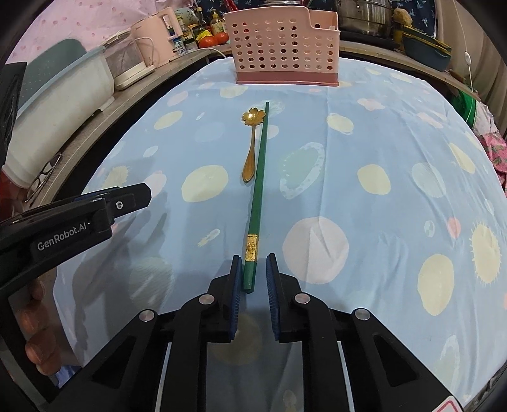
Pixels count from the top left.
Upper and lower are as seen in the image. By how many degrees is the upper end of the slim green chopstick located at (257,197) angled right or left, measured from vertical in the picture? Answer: 6° right.
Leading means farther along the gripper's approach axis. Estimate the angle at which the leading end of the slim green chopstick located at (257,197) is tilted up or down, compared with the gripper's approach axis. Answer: 43° up.
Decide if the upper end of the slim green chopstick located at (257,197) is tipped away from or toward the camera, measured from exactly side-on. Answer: Away from the camera.
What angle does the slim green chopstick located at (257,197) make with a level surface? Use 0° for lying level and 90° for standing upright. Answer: 2°.
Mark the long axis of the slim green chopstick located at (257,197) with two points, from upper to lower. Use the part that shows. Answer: (267,102) and (247,293)
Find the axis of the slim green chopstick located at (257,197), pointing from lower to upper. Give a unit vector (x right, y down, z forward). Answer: (0.10, -0.82, 0.57)
